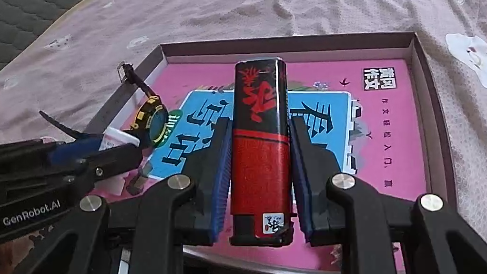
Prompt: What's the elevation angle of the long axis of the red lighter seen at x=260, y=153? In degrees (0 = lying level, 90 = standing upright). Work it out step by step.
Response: Ends: upper x=260, y=58; lower x=261, y=247
Axis, lower to upper (right, down, forward): x=0.02, y=-0.95, z=0.30
Up: x=-0.23, y=-0.59, z=-0.77
Result: 19°

